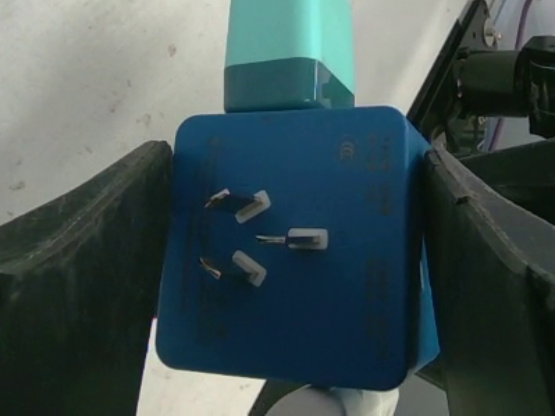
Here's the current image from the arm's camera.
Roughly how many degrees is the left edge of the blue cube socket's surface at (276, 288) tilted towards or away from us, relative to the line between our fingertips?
16° away
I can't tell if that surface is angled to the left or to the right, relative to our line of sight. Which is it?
Left
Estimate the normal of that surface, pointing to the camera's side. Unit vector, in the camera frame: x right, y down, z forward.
x=-0.34, y=-0.06, z=-0.94
